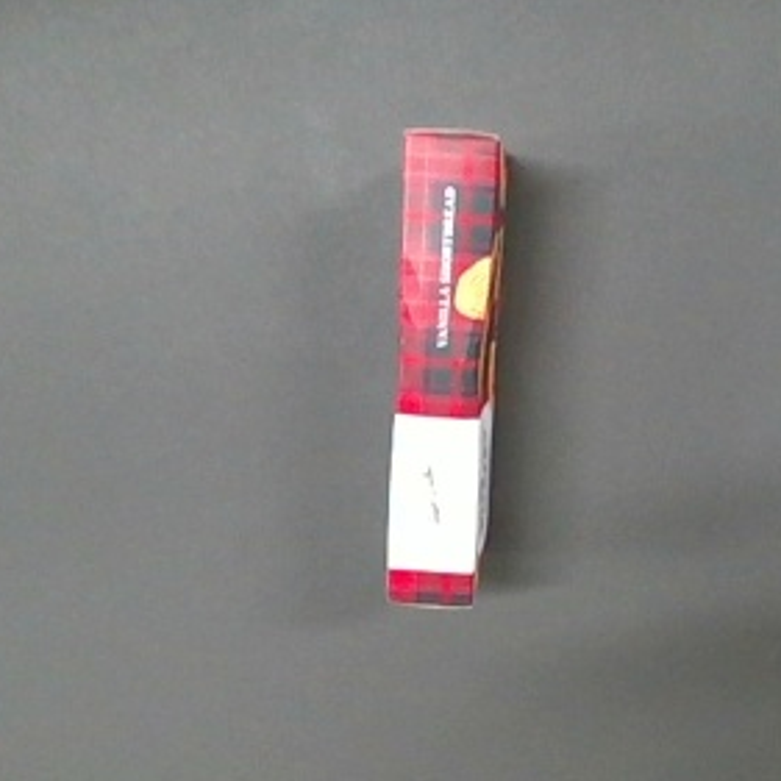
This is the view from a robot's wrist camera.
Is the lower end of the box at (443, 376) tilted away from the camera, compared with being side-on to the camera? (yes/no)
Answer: yes
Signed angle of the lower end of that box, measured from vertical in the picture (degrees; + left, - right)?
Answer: 2
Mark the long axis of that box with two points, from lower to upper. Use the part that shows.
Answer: (437, 605) and (450, 132)
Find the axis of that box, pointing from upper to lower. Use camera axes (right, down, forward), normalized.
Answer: [-0.02, 0.99, 0.15]
